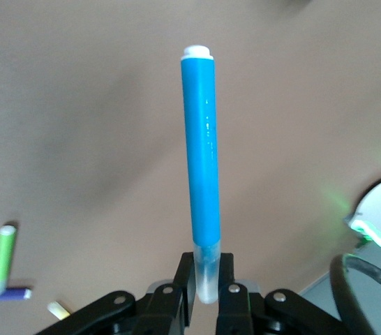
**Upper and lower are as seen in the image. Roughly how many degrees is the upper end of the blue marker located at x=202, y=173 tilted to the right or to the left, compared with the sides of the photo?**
3 deg to the left

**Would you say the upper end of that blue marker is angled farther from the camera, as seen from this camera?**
nope

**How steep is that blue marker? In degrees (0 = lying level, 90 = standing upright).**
17 deg

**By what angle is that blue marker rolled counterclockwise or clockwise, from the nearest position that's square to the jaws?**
0 deg

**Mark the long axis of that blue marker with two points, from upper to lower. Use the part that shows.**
x=197, y=45 and x=209, y=303

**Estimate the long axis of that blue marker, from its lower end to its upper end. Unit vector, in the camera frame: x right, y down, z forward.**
[-0.06, -0.95, -0.32]

